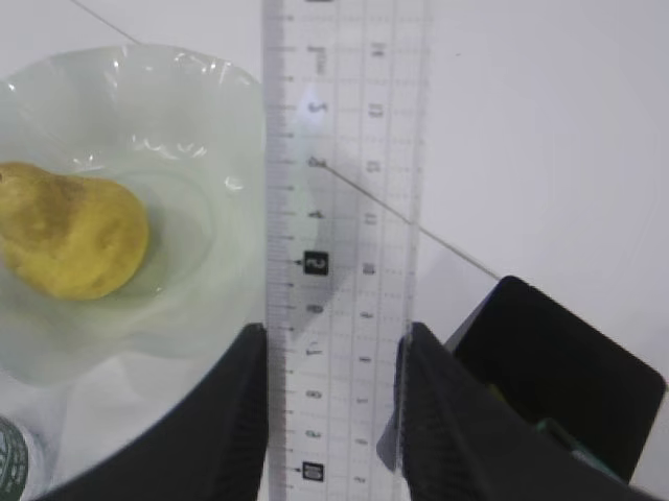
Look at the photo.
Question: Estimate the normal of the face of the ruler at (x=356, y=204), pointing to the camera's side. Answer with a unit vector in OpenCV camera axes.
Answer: (-0.05, 0.29, -0.95)

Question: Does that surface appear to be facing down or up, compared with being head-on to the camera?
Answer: Down.

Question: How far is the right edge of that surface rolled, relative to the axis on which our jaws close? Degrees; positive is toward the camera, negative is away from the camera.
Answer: 4

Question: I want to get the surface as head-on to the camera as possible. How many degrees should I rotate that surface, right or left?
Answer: 0°.

